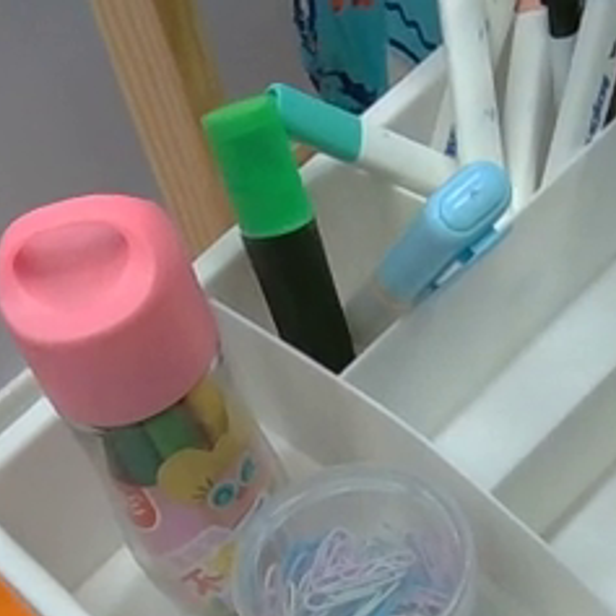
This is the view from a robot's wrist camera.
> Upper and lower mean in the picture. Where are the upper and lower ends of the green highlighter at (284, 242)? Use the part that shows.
(232, 101) and (331, 373)
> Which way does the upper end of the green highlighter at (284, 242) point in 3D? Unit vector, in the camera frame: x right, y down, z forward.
x=-0.35, y=-0.90, z=-0.27
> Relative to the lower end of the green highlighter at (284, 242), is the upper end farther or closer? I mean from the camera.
Closer.
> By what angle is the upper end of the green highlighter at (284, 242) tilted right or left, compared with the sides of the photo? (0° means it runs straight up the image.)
20 degrees left.
